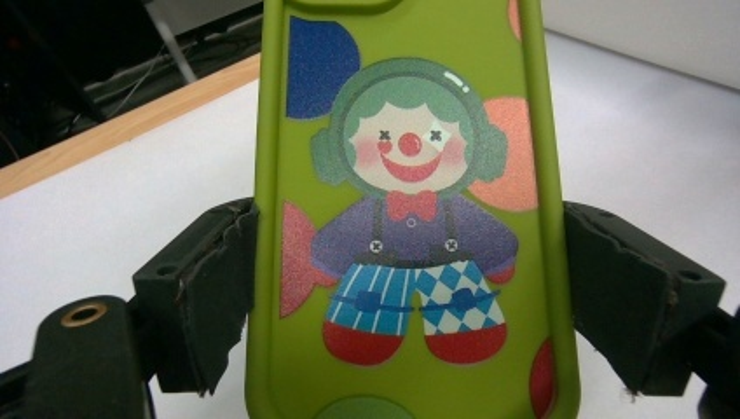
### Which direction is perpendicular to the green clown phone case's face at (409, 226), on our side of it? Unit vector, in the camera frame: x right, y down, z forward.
(0.01, -0.17, -0.99)

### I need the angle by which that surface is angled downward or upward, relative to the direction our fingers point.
27 deg up

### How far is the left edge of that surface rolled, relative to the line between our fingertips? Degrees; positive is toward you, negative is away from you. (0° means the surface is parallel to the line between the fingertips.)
0

